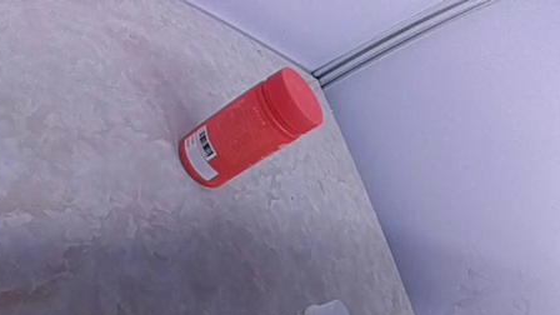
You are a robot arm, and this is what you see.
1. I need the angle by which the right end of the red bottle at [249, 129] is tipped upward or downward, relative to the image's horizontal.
34° upward.
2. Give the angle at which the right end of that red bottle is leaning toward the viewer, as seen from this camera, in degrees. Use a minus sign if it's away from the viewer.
24
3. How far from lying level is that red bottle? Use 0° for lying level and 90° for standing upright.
88°.
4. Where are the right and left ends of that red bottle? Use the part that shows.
[311, 89] and [188, 172]
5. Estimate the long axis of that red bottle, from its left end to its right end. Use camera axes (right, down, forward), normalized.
(0.79, -0.49, -0.37)
